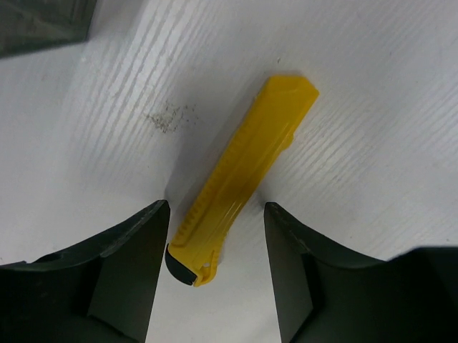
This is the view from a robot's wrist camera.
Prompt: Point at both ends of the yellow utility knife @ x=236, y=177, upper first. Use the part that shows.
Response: x=297, y=73 and x=177, y=278

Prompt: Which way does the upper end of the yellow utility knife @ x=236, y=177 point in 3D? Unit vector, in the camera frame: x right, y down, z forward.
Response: (0.46, -0.82, -0.34)

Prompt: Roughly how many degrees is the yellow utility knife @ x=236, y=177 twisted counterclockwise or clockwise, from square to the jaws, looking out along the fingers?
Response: 30 degrees clockwise.

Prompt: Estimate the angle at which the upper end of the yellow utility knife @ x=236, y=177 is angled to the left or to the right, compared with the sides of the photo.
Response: 30 degrees to the right.

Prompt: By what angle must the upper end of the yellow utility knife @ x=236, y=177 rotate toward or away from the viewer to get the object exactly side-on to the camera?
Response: Turn it 24 degrees away from the viewer.

